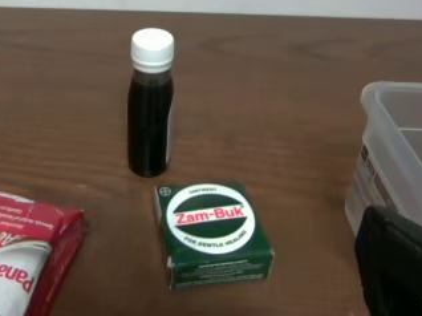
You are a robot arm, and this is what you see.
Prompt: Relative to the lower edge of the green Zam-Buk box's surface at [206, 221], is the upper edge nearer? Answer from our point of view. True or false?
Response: False

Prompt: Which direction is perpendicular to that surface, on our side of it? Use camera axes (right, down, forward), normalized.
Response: x=0.06, y=-0.72, z=-0.69

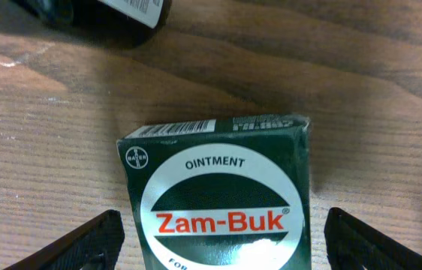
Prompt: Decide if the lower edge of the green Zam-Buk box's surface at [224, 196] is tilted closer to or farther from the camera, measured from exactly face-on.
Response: Farther

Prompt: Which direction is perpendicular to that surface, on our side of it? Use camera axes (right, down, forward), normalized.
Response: x=-0.09, y=0.23, z=-0.97

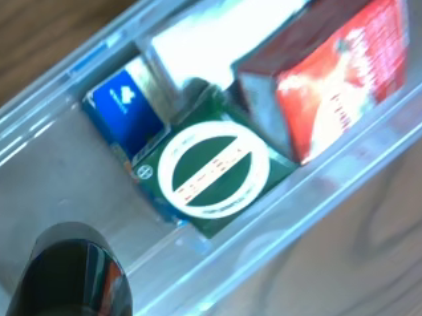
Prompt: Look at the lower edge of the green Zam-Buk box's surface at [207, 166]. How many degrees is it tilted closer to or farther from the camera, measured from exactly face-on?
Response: Farther by 18 degrees

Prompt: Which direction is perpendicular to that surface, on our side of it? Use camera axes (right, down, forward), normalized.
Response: x=0.13, y=0.29, z=-0.95

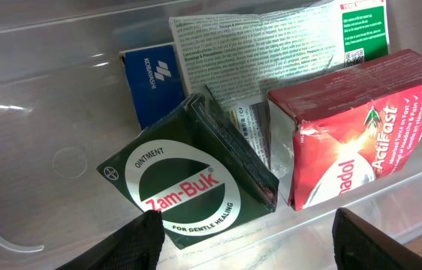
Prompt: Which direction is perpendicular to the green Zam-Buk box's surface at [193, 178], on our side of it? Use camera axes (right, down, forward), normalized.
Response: x=-0.15, y=0.43, z=-0.89

